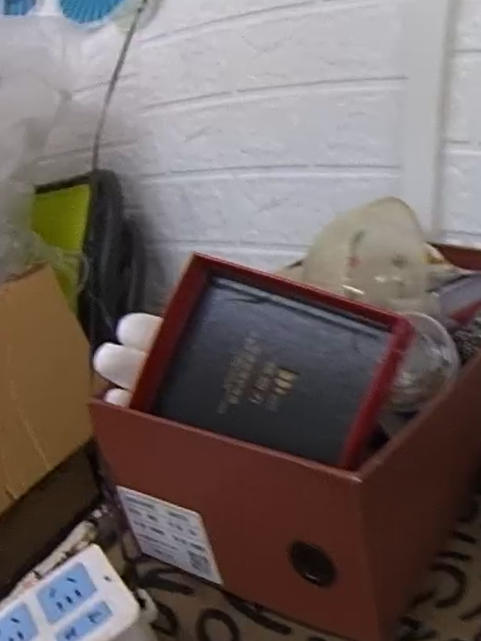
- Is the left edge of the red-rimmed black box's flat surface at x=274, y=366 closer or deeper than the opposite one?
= deeper
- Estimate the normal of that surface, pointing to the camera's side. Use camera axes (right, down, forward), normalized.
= x=-0.54, y=-0.25, z=-0.80
